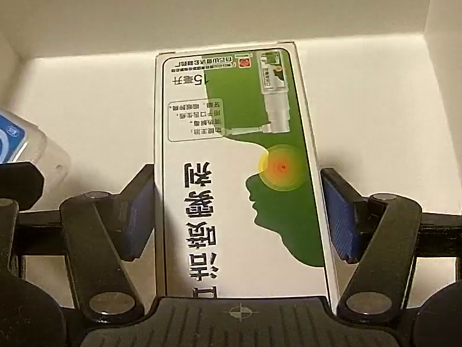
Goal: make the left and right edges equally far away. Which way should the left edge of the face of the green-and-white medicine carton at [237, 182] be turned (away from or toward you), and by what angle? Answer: turn it 5 deg toward me
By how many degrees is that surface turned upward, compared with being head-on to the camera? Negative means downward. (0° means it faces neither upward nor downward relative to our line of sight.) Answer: 19
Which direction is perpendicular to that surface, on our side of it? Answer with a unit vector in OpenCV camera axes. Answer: (-0.09, -0.35, -0.93)
